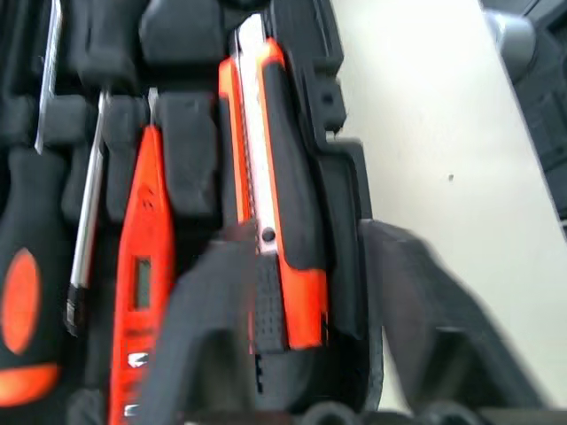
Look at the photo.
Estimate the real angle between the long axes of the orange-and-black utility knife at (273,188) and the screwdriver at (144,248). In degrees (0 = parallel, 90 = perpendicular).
9 degrees.
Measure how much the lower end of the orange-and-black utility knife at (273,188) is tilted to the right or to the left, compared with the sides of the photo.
12 degrees right.
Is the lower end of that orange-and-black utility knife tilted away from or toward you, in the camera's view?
Toward.
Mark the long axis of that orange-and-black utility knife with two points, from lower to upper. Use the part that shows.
(306,348) and (237,17)
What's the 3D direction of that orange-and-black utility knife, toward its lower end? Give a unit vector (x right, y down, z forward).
x=0.19, y=0.91, z=-0.37
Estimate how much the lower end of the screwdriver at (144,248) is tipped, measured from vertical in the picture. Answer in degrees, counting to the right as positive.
-5
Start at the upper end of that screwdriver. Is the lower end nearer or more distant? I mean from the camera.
Nearer.
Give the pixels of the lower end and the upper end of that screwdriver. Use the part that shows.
(129,423) and (159,90)
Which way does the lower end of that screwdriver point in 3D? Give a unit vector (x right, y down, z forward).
x=0.04, y=0.94, z=-0.33
